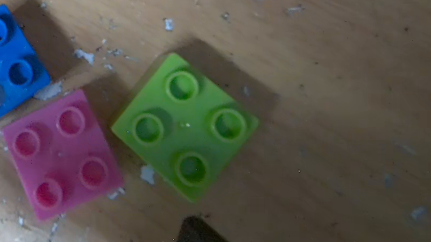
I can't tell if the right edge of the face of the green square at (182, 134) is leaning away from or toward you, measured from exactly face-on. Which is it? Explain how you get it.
Normal (right, down, forward): x=0.30, y=0.03, z=-0.95
Result: Away from me

